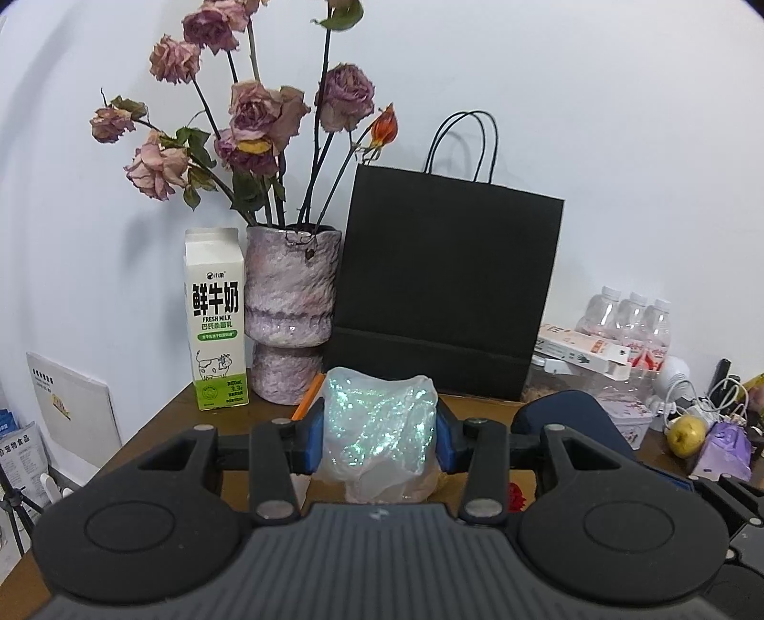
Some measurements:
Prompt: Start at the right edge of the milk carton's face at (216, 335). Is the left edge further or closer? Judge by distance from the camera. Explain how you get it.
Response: Normal (right, down, forward): x=0.54, y=0.29, z=-0.79
Result: closer

